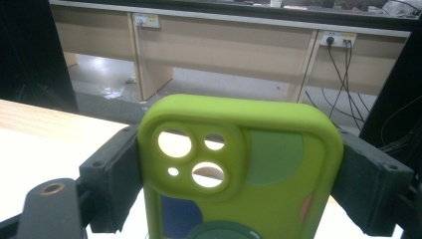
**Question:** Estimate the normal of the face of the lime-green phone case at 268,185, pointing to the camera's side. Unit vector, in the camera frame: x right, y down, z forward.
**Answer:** [-0.08, 0.32, -0.94]

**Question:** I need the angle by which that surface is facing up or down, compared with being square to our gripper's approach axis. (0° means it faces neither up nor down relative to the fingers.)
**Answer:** Down by 1°.

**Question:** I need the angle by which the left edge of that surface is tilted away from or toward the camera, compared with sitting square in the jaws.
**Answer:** Away by 5°.

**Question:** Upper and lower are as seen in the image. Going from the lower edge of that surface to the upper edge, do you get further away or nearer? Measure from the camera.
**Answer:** Nearer.

